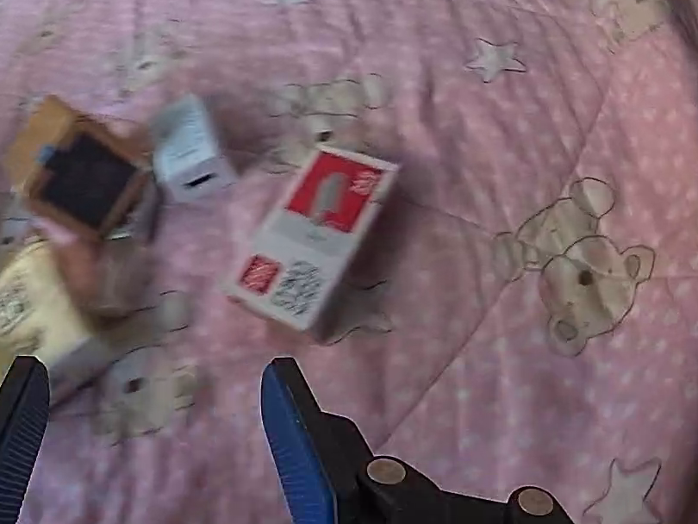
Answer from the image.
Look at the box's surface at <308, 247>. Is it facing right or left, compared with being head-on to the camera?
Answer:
left
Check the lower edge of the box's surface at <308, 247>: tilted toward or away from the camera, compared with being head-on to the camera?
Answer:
toward
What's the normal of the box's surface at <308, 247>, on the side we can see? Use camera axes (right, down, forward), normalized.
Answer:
(-0.15, -0.42, -0.89)
